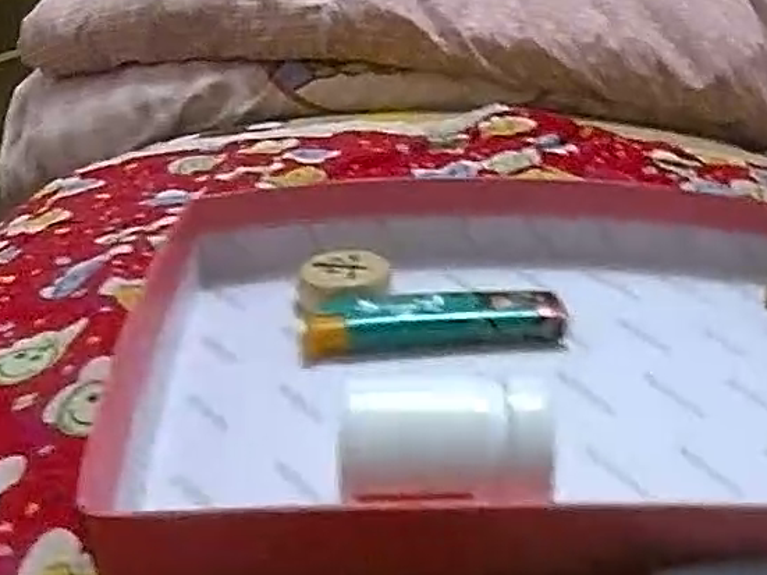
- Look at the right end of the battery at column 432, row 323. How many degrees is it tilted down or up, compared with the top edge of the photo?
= Up by 3°
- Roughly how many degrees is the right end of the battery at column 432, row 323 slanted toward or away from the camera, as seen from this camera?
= Away from the camera by 6°
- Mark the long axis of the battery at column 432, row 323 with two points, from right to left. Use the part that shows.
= column 567, row 320 and column 298, row 333
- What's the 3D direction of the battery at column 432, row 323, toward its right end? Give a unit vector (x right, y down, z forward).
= (1.00, -0.05, 0.05)
